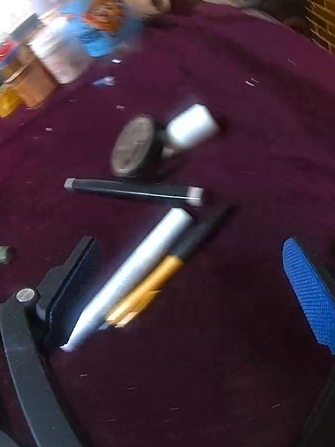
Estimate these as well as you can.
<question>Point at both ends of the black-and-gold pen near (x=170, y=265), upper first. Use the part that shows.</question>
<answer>(x=227, y=202) and (x=111, y=326)</answer>
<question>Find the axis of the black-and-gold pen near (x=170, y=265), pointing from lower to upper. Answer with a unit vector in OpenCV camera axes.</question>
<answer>[0.68, -0.74, 0.01]</answer>
